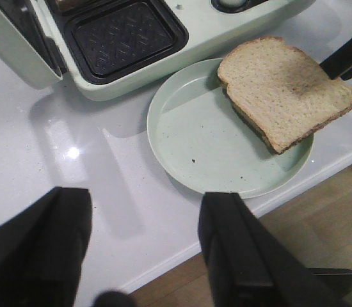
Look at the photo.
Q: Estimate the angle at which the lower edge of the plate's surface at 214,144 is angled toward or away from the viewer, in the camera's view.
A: toward by 27°
